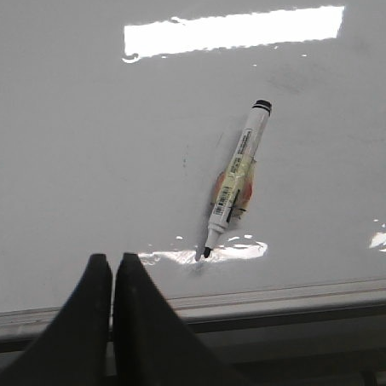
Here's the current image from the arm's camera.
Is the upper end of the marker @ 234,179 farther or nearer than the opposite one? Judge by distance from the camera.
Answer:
Farther
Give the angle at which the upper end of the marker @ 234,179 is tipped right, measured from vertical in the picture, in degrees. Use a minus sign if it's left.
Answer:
21
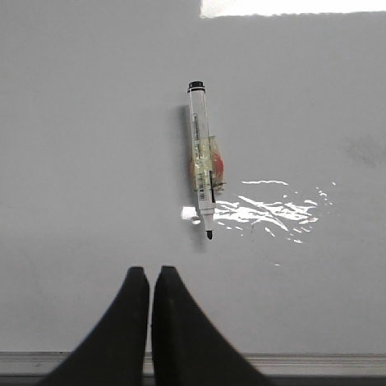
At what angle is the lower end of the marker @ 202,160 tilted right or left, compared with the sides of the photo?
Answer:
5° right
